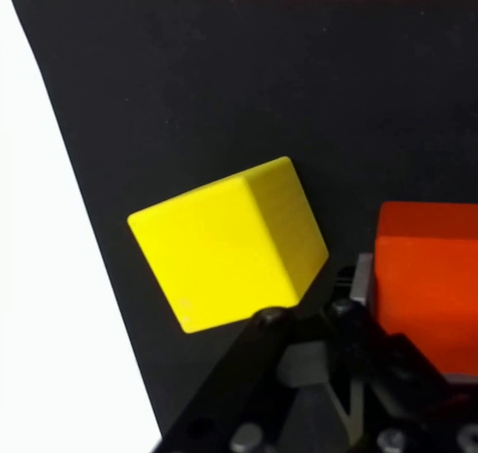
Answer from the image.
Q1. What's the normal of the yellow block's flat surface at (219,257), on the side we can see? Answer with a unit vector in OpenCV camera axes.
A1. (-0.39, 0.30, -0.87)

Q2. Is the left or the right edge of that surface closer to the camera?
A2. Right

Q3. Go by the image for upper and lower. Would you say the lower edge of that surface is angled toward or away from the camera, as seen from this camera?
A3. Away

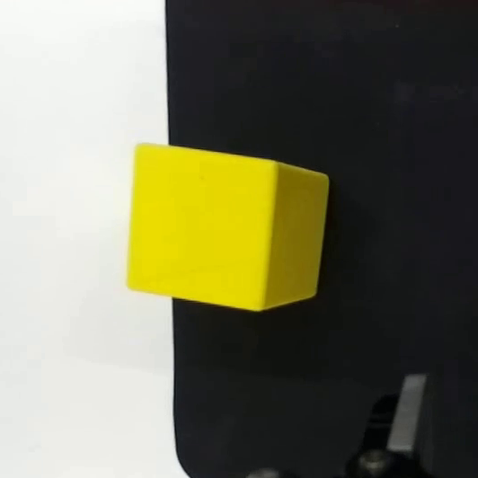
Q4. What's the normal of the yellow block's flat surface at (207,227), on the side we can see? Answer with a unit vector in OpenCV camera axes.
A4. (-0.46, 0.03, -0.89)

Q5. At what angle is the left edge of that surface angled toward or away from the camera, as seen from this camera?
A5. 30 degrees away

